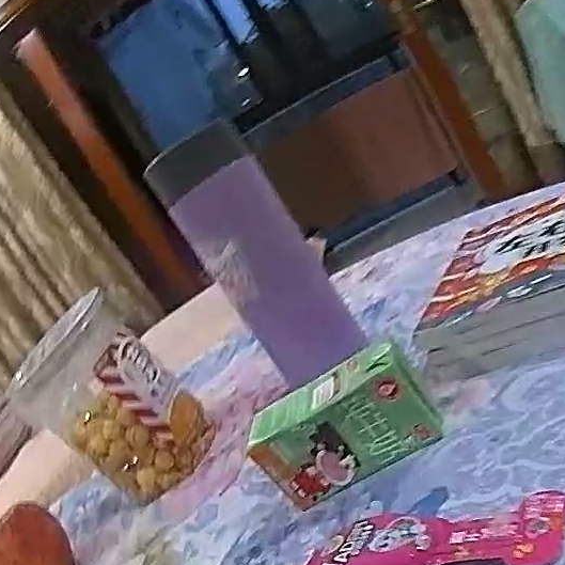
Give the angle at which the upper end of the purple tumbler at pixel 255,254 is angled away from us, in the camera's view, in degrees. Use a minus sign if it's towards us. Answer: -6
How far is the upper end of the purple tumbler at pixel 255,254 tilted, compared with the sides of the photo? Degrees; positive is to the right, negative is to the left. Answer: -34
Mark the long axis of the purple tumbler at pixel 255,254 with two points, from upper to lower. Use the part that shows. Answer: 179,142 and 332,368
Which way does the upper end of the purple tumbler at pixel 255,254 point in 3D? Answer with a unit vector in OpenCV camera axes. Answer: (-0.56, -0.82, -0.16)
